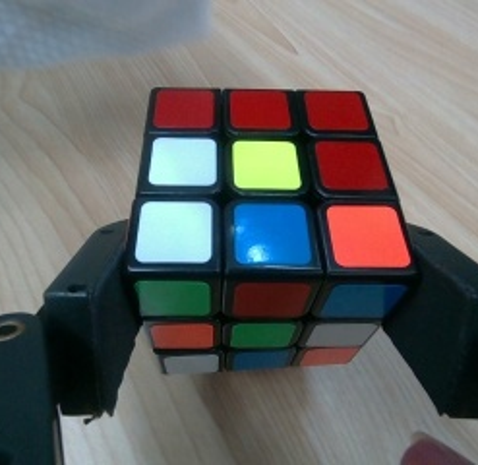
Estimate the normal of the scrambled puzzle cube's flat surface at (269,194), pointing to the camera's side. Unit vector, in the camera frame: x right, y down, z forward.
(0.06, -0.52, -0.85)
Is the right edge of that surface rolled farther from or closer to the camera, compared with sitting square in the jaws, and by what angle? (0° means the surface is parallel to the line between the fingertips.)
farther by 1°
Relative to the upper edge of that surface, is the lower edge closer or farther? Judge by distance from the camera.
closer
